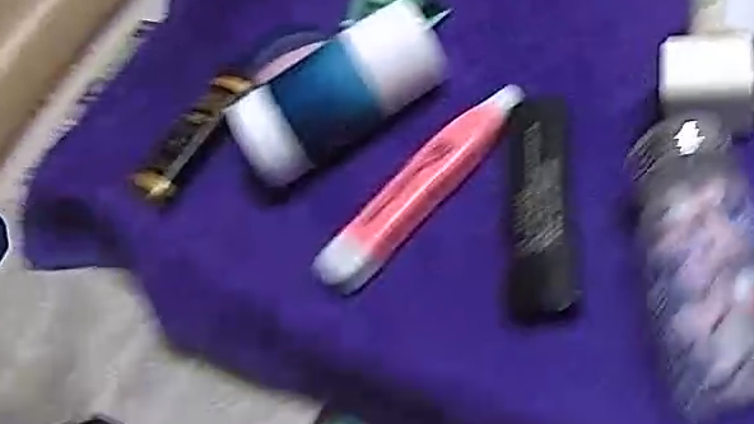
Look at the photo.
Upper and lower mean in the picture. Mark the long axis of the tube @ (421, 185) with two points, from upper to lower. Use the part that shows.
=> (519, 87) and (326, 286)
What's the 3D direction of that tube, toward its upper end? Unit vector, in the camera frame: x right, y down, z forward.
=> x=0.69, y=-0.70, z=0.17
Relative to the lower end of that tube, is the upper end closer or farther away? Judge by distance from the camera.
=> Farther away
